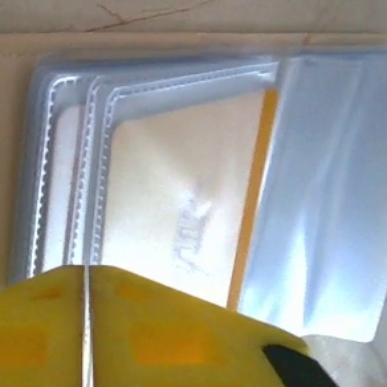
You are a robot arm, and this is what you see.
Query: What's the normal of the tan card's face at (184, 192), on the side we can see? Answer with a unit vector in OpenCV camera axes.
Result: (0.72, 0.38, -0.58)
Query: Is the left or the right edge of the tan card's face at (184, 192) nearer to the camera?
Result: The left edge
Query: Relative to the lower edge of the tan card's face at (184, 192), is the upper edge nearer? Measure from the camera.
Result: Yes
